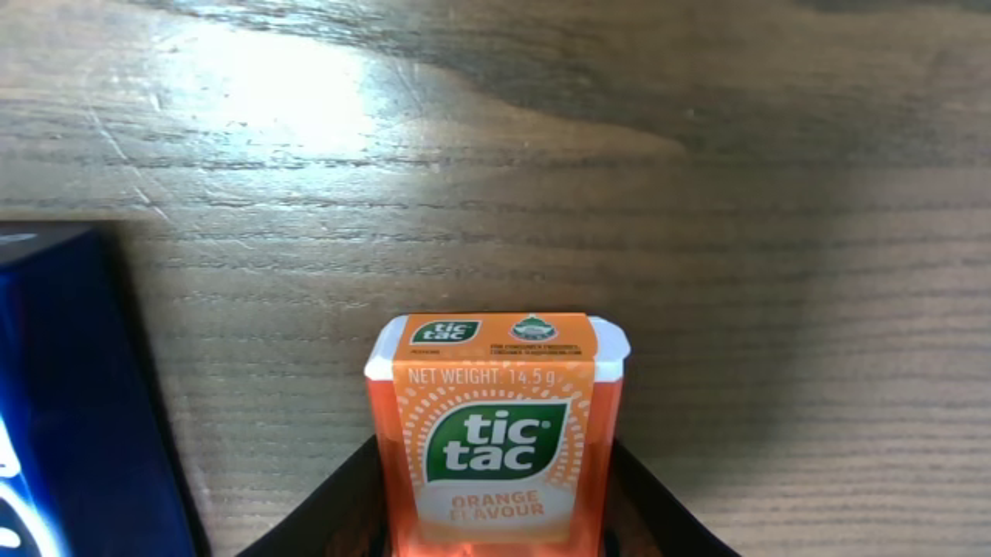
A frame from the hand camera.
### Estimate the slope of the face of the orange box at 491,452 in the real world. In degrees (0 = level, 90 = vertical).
3°

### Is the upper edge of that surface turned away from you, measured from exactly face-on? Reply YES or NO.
NO

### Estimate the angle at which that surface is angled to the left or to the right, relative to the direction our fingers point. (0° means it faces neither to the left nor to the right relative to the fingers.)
4° to the right

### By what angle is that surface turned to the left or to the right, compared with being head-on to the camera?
1° to the right

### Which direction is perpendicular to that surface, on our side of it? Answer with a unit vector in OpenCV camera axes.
x=0.02, y=0.34, z=-0.94

